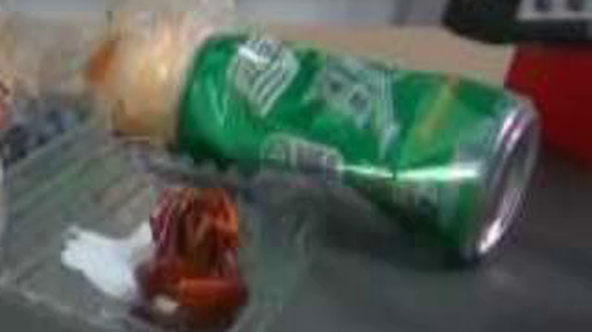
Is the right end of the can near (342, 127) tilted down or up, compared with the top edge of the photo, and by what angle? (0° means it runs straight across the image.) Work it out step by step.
Ends: right (530, 179); left (185, 83)
Result: 16° down

